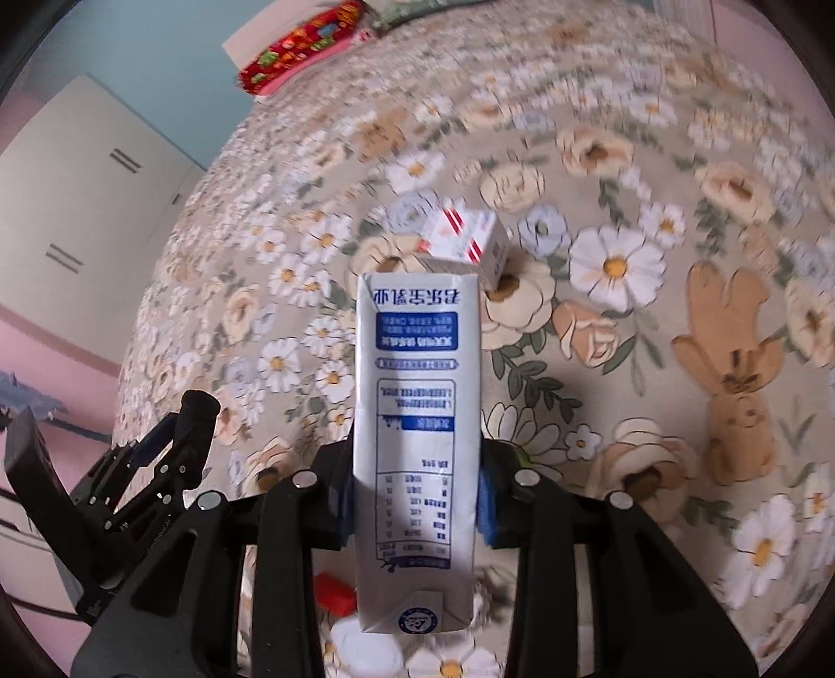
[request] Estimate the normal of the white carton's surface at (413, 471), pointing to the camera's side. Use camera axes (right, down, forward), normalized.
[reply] x=-0.03, y=-0.29, z=-0.96
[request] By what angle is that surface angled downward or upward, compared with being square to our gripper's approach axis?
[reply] Up by 31°
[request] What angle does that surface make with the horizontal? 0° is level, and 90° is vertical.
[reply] 24°
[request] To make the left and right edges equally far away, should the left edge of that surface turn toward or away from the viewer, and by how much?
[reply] Turn it toward the viewer by 2°
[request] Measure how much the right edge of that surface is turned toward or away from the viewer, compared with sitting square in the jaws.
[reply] Toward by 2°
